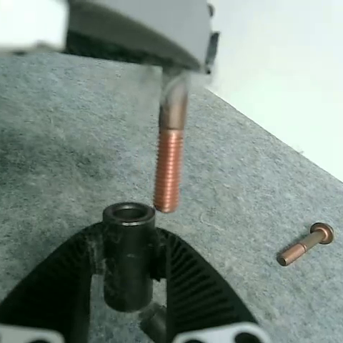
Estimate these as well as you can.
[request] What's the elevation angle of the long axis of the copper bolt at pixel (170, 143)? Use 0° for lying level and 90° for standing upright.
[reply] 59°.
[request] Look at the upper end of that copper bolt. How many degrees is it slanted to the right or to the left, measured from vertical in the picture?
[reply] 4° right.
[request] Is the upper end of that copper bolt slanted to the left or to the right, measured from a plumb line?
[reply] Left.
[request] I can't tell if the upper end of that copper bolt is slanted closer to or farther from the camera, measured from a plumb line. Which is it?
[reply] Farther.
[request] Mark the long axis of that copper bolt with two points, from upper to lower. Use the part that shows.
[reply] (176, 71) and (165, 212)
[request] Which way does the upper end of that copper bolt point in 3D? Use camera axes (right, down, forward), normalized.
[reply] x=0.08, y=-0.98, z=-0.17
